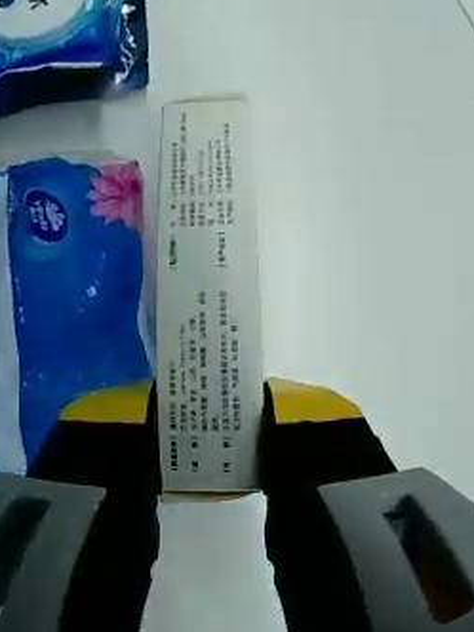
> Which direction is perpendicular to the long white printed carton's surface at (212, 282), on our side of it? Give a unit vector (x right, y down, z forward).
[0.01, -0.12, -0.99]
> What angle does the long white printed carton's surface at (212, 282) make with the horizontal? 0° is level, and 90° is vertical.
7 deg
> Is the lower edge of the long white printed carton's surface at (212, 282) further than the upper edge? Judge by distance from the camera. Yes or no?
No
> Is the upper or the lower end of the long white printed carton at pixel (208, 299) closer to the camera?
The lower end
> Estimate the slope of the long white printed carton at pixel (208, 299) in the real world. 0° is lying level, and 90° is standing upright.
6 deg
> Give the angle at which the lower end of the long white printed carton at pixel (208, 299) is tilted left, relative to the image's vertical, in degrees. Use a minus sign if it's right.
-2
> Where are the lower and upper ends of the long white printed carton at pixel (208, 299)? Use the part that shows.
(217, 496) and (200, 98)
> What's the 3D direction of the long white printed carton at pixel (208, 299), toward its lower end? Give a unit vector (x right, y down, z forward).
[0.06, 0.99, -0.13]
